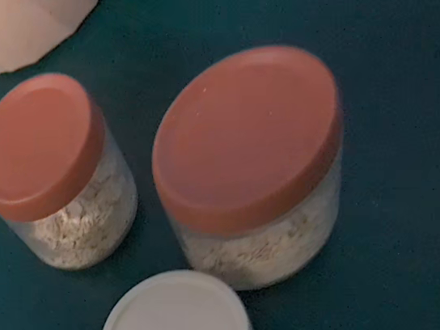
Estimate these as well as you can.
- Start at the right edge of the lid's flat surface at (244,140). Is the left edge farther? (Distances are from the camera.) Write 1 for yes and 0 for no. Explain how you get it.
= Normal (right, down, forward): [-0.17, -0.47, -0.87]
Result: 1
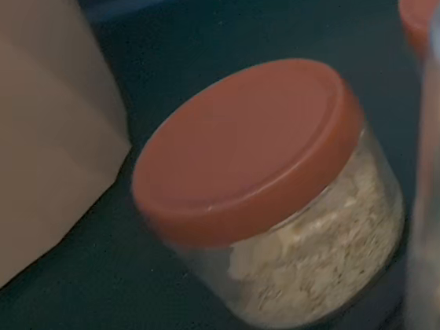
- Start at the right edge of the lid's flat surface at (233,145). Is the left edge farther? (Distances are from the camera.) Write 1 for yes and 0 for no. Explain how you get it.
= Normal (right, down, forward): [-0.25, -0.69, -0.68]
Result: 1
